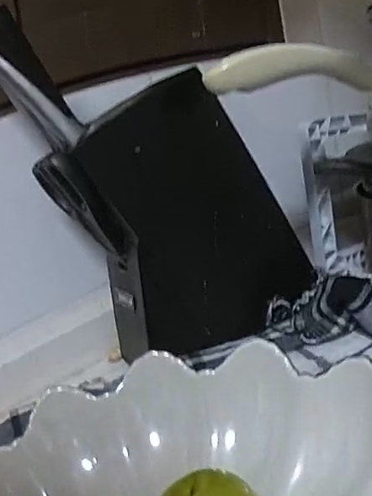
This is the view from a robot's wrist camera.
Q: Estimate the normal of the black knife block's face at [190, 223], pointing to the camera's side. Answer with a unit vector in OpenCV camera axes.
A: x=0.38, y=0.13, z=-0.91
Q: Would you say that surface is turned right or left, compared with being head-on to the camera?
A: right
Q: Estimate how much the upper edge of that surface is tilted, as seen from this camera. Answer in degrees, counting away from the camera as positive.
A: -6
